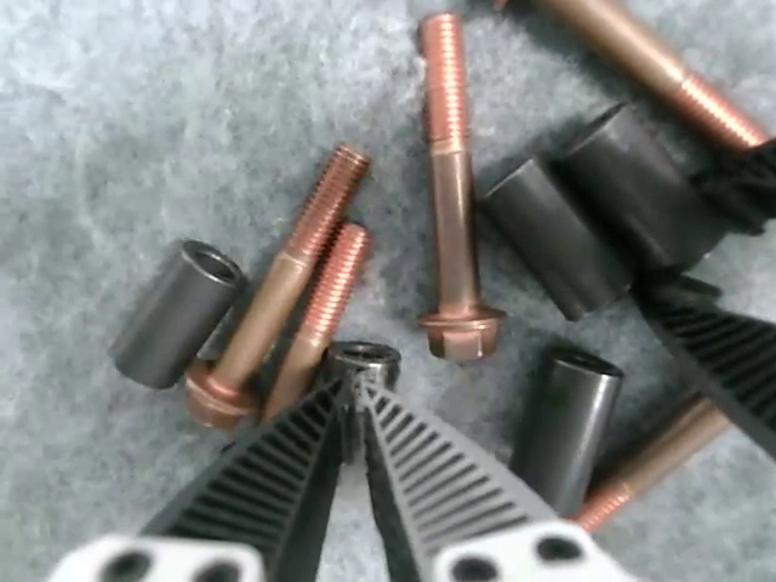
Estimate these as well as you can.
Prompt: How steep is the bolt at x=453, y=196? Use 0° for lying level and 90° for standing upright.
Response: 4 degrees

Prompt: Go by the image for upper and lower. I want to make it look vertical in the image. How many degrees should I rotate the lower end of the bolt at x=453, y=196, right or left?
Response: turn it left by 4 degrees

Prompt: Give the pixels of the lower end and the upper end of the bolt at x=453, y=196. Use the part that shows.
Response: x=465, y=360 and x=441, y=13

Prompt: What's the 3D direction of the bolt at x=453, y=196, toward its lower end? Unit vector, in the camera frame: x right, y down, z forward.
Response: x=0.09, y=0.98, z=0.18

